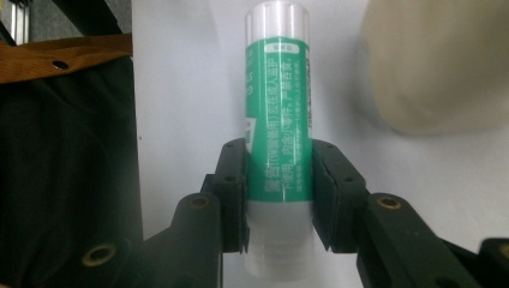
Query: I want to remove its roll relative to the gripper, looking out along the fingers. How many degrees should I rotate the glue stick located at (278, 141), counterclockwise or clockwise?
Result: Turn it 1 deg clockwise.
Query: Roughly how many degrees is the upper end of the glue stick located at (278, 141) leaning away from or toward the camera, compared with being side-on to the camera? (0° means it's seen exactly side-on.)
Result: 3 deg away from the camera.
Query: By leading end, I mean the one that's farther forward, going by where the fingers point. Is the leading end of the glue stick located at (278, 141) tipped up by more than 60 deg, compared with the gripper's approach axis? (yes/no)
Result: Yes.
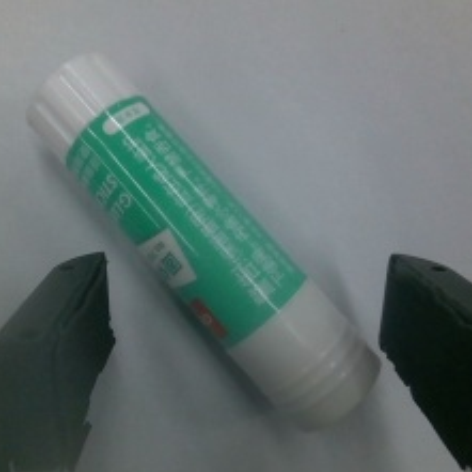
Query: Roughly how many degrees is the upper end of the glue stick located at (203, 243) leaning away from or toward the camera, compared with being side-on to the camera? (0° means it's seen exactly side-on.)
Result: 3 deg away from the camera.
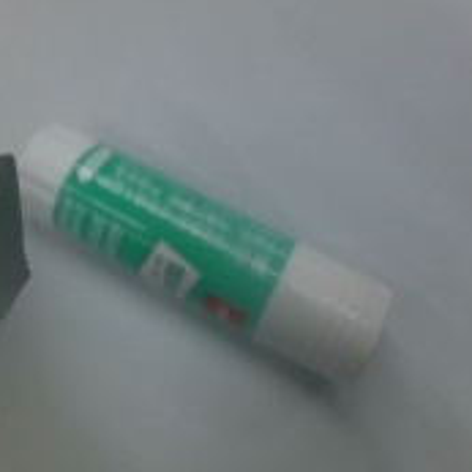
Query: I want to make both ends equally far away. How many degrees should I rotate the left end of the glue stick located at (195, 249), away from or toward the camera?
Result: Turn it 8 deg toward the camera.
